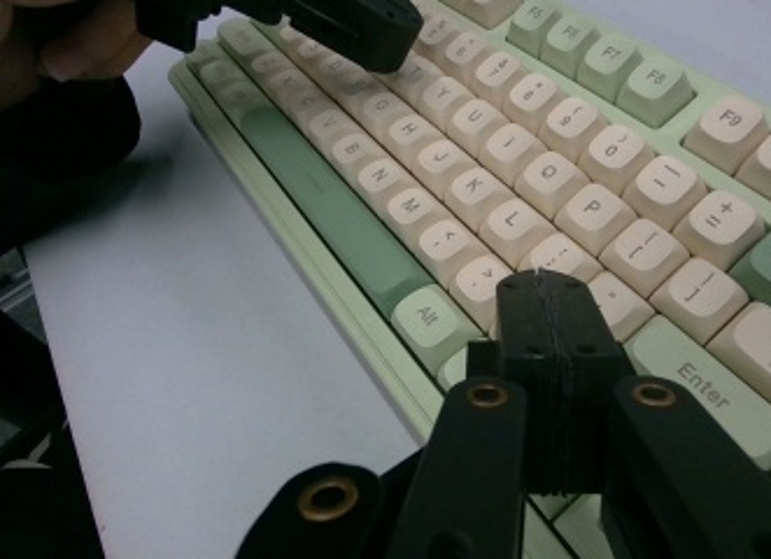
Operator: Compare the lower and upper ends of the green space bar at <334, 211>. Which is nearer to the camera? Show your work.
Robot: Ends: upper <251, 109>; lower <407, 301>
Axis, lower to upper (right, down, forward): x=-0.49, y=-0.62, z=0.61
Result: Lower.
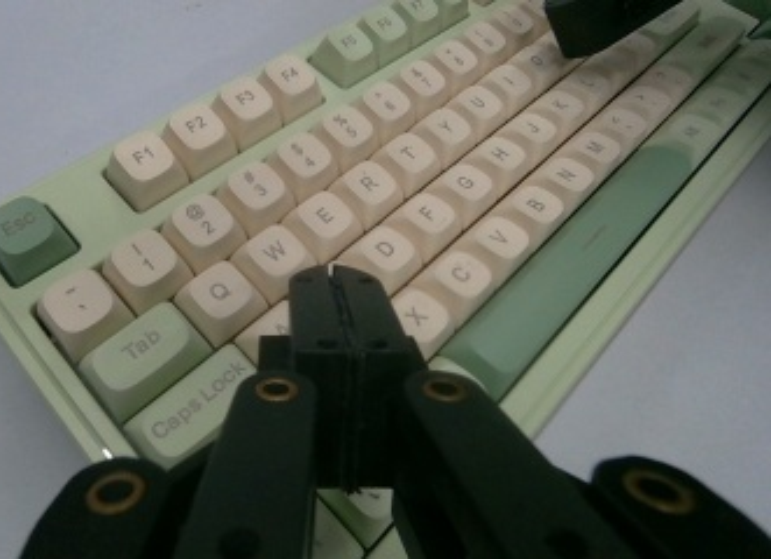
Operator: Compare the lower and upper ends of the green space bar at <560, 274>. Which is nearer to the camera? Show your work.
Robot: Ends: upper <673, 149>; lower <465, 378>
Axis, lower to upper (right, down, forward): x=0.63, y=-0.57, z=0.53
Result: Lower.
